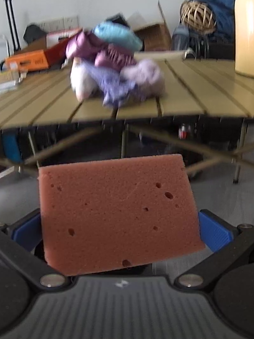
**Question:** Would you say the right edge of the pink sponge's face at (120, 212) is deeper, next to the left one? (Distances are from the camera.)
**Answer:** Yes.

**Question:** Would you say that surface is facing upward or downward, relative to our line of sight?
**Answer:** Upward.

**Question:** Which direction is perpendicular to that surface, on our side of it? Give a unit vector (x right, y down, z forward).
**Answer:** x=0.17, y=-0.38, z=-0.91

